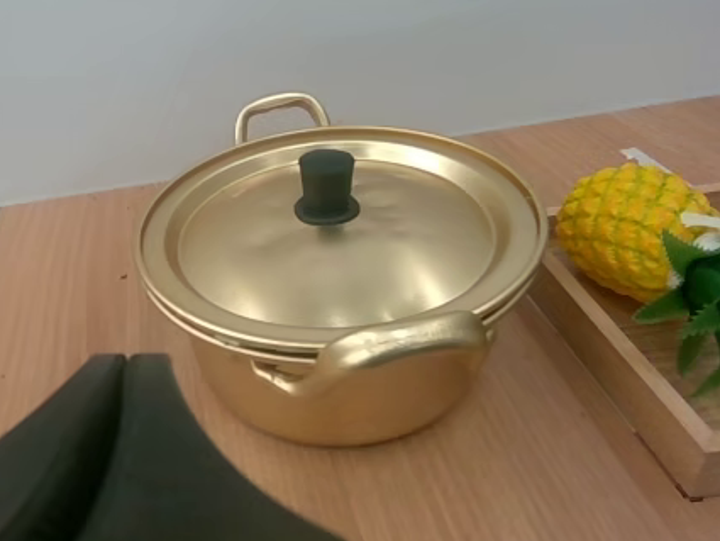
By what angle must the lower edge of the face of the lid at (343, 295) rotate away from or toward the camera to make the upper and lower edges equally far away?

Turn it away from the camera by 52 degrees.

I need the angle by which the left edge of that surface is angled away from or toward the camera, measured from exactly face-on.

Away from the camera by 5 degrees.

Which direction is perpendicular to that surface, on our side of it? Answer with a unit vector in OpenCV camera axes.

(-0.04, -0.81, -0.59)

